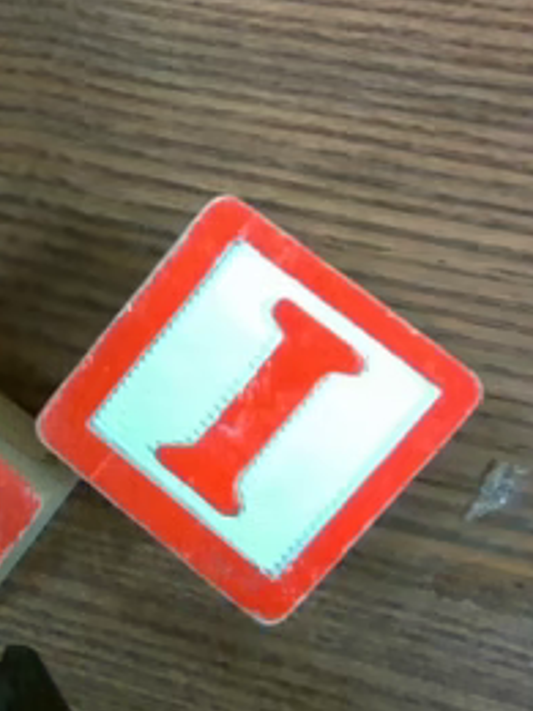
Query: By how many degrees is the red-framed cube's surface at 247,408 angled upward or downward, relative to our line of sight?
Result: 3 degrees downward.
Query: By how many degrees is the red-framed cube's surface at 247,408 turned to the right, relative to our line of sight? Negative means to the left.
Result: 2
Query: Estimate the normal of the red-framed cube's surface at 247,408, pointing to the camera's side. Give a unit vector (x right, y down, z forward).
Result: (0.06, -0.01, -1.00)
